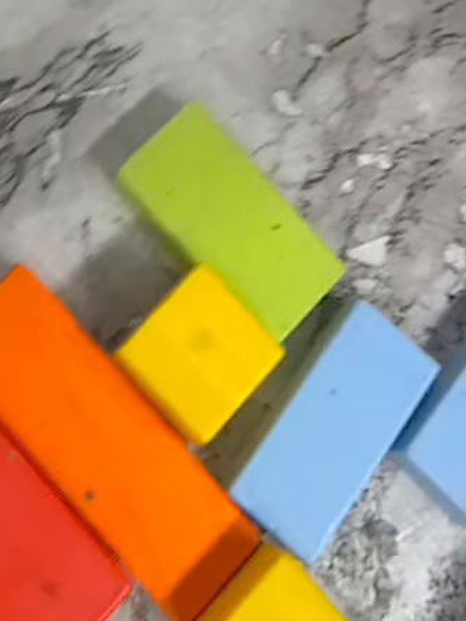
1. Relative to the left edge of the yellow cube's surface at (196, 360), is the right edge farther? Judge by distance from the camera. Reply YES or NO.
YES
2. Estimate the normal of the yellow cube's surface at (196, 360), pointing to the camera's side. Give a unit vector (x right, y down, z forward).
(0.25, -0.08, -0.96)
